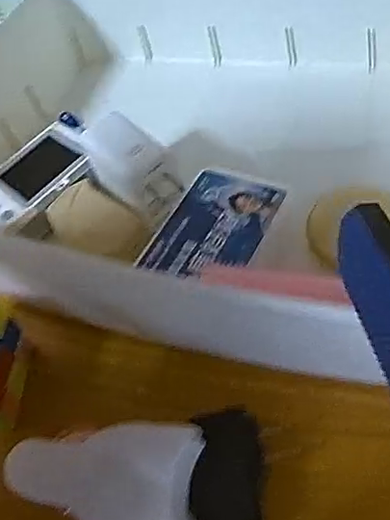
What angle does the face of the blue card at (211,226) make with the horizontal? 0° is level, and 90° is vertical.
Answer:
1 degree
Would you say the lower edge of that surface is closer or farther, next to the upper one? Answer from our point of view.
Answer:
closer
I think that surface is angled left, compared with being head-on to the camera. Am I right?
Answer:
yes
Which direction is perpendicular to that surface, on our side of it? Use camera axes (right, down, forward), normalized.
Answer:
[-0.19, -0.56, -0.80]
